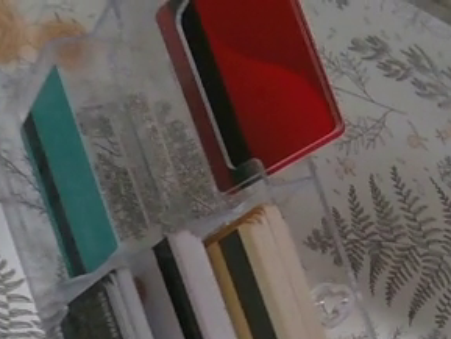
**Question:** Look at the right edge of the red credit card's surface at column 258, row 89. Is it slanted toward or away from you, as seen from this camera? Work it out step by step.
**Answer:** Normal (right, down, forward): (-0.45, -0.17, -0.88)
Result: Toward me

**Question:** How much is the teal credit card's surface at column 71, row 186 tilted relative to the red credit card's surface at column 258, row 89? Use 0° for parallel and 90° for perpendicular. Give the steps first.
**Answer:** Normal (right, down, forward): (-0.76, 0.06, -0.65)
Other normal: (-0.45, -0.17, -0.88)
Result: 26°

